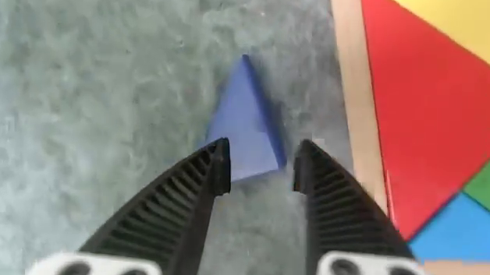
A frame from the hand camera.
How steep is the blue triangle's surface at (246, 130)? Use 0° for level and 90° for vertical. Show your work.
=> Normal (right, down, forward): (-0.41, 0.16, -0.90)
Up: (-0.34, 0.23, -0.91)
Result: 6 degrees
